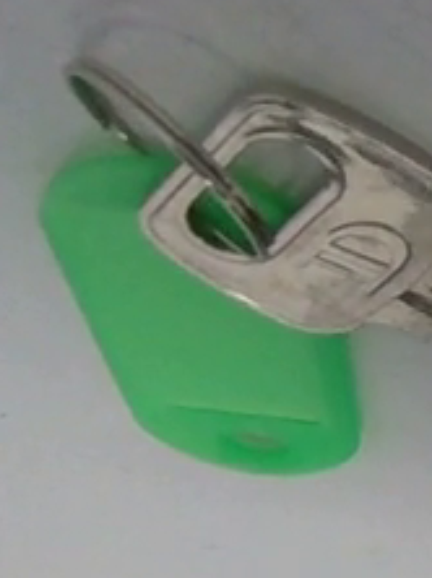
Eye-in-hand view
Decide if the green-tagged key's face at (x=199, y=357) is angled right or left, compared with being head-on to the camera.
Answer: left
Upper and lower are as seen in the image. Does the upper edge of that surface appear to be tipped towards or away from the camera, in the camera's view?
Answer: towards
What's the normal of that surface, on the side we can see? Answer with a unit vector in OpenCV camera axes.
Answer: (-0.32, 0.75, -0.58)
